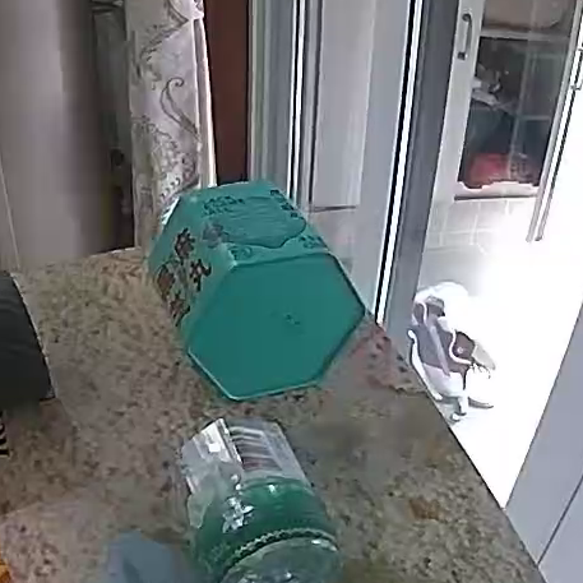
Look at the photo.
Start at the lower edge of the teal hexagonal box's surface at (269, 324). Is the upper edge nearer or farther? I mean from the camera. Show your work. Normal (right, down, forward): [0.39, 0.53, -0.76]
Result: Nearer.
